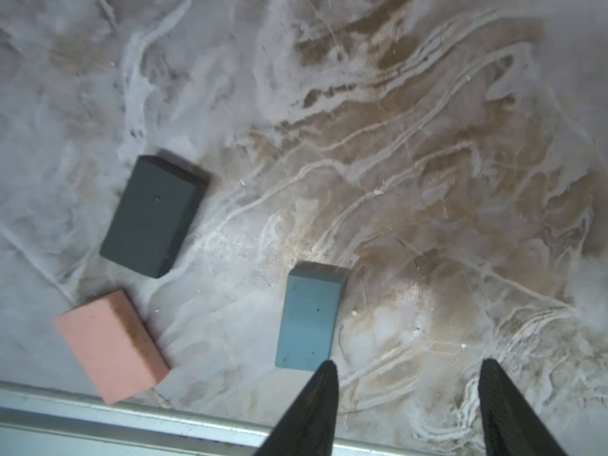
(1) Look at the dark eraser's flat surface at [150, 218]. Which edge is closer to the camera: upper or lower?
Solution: upper
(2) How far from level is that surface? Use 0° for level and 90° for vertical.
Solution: 0°
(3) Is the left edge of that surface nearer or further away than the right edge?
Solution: further away
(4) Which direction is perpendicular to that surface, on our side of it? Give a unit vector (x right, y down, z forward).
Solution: [-0.23, 0.24, -0.94]
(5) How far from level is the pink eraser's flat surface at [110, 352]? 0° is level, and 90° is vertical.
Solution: 2°
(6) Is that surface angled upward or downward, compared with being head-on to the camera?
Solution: down
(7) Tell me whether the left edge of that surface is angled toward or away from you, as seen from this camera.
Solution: away
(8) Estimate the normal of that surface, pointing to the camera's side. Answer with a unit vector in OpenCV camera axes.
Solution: [-0.21, 0.21, -0.95]
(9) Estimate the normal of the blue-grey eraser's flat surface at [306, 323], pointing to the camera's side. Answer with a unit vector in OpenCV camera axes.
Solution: [-0.21, 0.23, -0.95]
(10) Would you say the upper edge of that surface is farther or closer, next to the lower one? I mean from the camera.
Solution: closer
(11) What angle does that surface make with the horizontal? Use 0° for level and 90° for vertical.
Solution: 1°
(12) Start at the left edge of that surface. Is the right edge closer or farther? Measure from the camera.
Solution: closer
